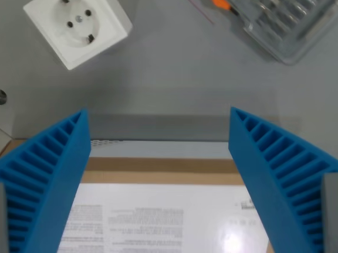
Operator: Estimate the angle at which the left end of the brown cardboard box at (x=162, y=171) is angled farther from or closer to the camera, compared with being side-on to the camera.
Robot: 1° closer.
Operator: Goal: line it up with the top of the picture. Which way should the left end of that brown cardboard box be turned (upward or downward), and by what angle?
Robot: Turn it 1° down.
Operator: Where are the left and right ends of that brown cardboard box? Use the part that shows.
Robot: (x=82, y=169) and (x=243, y=173)
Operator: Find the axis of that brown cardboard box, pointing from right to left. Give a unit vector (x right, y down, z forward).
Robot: x=-1.00, y=-0.02, z=-0.03
